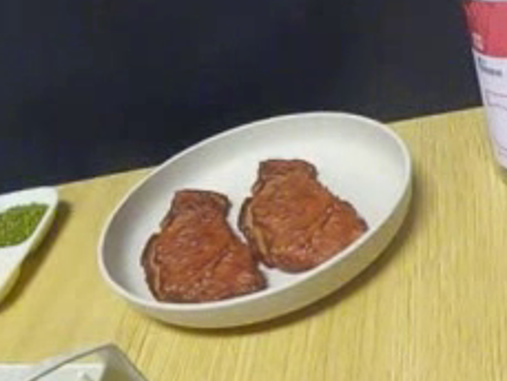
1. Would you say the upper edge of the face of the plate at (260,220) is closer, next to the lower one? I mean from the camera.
no
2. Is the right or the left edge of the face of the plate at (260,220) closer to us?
right
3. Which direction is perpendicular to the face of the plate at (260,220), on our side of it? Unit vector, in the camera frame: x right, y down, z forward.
x=-0.35, y=-0.79, z=-0.50
